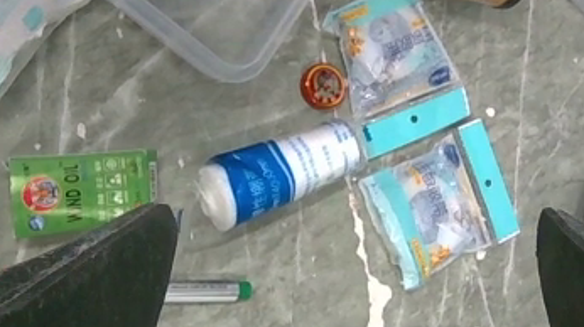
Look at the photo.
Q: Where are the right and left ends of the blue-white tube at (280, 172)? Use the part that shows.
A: (357, 143) and (199, 202)
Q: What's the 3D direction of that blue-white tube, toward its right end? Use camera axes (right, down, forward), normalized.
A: [0.84, -0.31, 0.44]
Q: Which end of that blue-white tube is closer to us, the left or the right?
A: the left end
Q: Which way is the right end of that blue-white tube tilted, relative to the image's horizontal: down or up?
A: up
